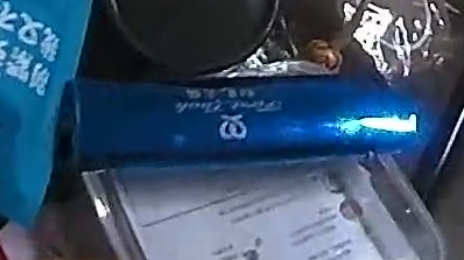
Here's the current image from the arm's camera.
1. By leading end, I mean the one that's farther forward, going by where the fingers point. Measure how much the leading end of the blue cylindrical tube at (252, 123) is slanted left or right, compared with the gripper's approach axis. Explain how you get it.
Ends: right (431, 112); left (72, 124)
Axis, left to right (right, down, forward): (0.95, -0.03, 0.31)
Fingers: (0.04, -0.54, 0.84)
Result: 71 degrees right
